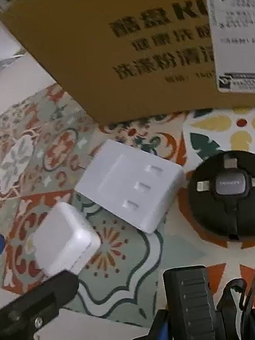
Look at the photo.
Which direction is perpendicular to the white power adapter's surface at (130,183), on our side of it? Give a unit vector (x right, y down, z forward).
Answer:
x=-0.48, y=-0.47, z=-0.74
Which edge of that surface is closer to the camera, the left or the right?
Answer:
the right edge
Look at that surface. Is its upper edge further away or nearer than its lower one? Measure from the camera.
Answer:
further away
